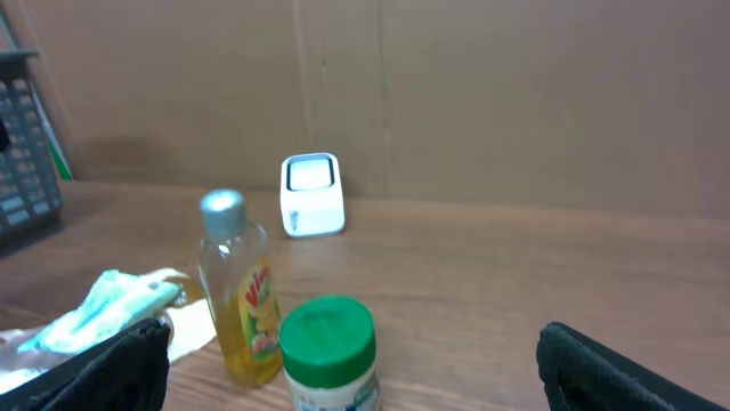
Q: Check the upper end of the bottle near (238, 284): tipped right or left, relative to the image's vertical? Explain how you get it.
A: Ends: upper (221, 189); lower (257, 386)
Result: Left.
